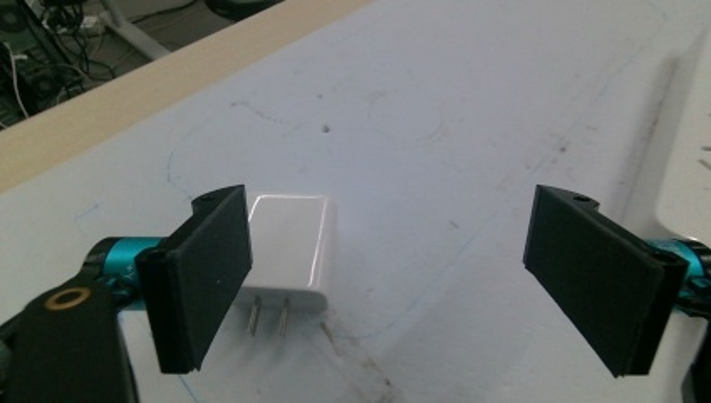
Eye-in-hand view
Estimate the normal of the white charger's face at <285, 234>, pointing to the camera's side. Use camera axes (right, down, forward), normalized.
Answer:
x=0.00, y=-0.68, z=-0.73
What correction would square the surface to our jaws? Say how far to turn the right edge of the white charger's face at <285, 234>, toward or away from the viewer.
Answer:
0°
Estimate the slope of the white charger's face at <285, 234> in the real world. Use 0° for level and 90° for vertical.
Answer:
7°
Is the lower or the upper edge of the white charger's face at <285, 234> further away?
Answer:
upper
